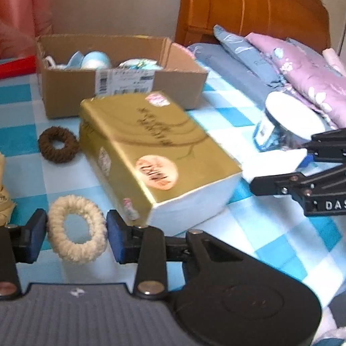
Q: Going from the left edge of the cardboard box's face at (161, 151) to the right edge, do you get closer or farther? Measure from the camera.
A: farther
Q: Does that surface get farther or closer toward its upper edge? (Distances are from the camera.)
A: farther
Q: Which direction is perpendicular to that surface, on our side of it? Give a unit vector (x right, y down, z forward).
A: [0.27, -0.69, -0.67]
